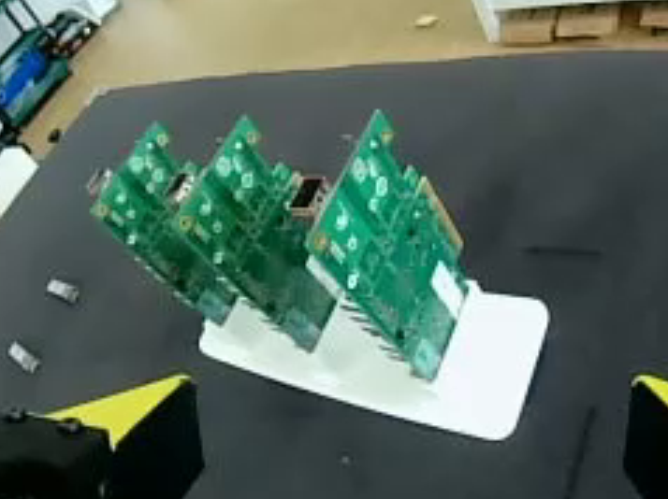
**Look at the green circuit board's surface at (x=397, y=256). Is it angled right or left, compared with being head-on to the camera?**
right

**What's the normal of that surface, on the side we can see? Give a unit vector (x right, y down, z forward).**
[0.78, 0.11, -0.62]

